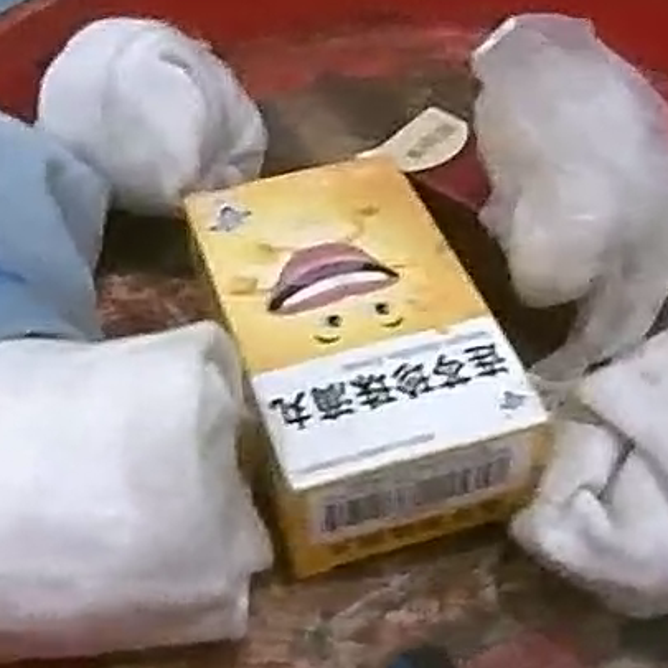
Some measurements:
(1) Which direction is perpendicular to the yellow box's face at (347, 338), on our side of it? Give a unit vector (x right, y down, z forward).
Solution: x=-0.02, y=-0.68, z=-0.73
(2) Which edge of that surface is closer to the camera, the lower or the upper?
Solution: lower
